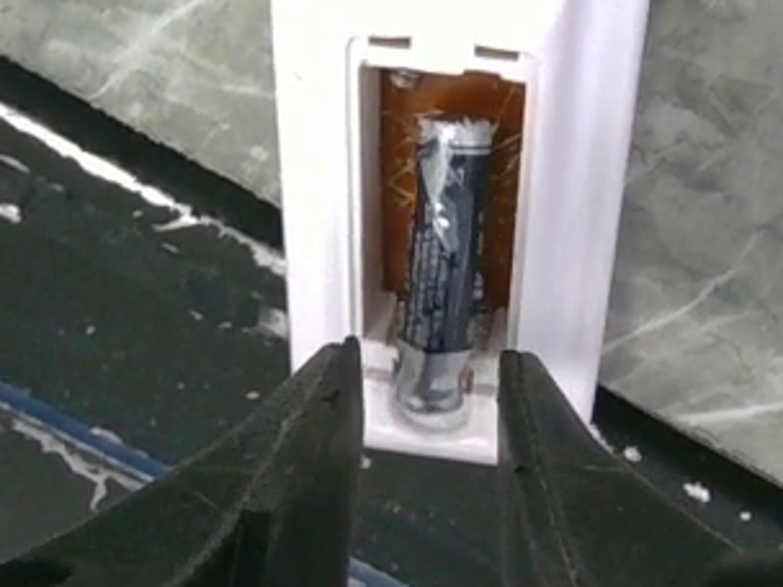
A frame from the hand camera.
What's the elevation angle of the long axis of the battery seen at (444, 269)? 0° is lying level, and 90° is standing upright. 2°
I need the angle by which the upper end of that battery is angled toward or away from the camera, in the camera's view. toward by 34°
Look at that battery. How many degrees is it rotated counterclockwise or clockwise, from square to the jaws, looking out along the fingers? clockwise by 7°
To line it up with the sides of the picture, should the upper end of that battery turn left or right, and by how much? turn it left by 6°
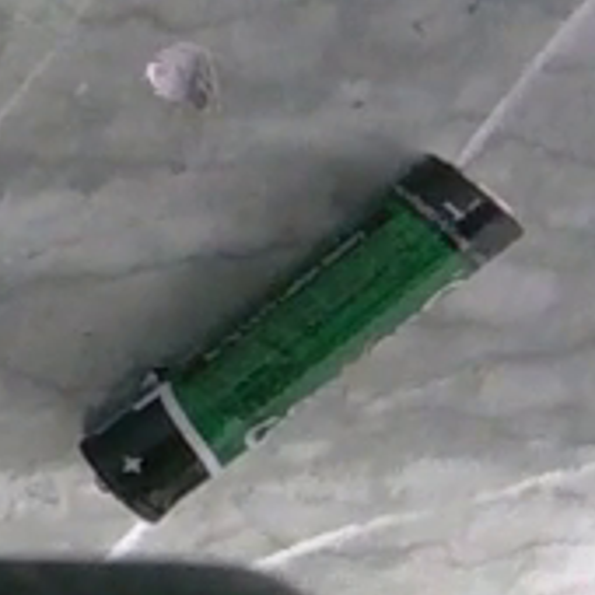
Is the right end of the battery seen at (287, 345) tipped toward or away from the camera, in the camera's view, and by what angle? toward by 3°
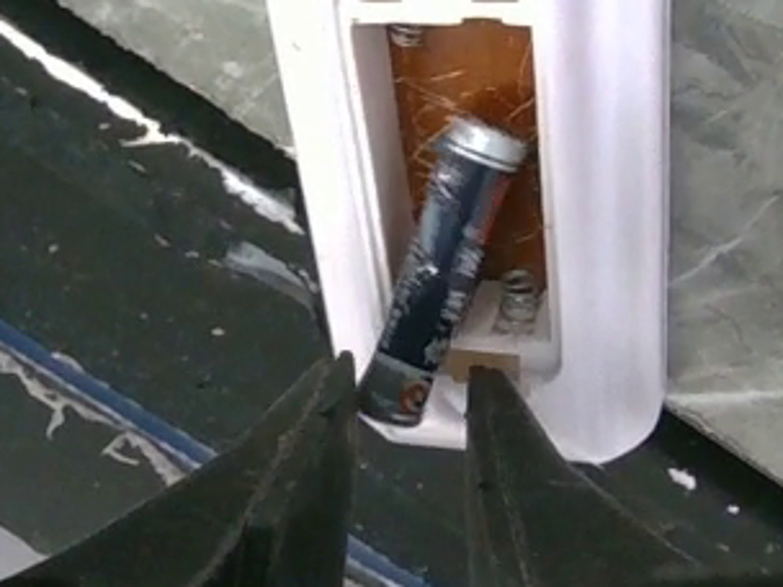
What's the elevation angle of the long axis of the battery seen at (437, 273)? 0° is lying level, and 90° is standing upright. 18°
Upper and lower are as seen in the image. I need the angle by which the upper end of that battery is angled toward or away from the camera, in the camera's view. toward by 21°
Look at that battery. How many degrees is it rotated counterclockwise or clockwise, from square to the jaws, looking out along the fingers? clockwise by 21°
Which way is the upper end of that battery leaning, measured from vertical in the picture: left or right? right
